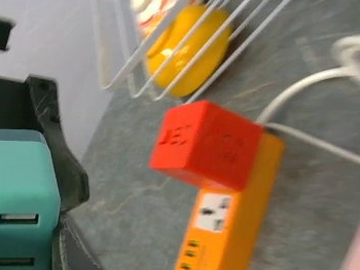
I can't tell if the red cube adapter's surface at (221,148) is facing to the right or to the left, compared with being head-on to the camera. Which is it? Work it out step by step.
Normal (right, down, forward): [0.55, -0.03, -0.83]
Result: To the right.
